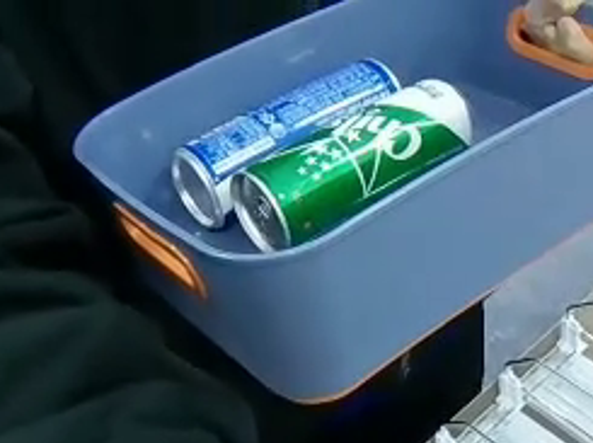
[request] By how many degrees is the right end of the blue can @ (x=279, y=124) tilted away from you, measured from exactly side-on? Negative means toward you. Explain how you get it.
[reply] Ends: right (x=389, y=66); left (x=171, y=188)
Axis, left to right (right, down, forward): [0.74, -0.49, 0.46]
Result: 30
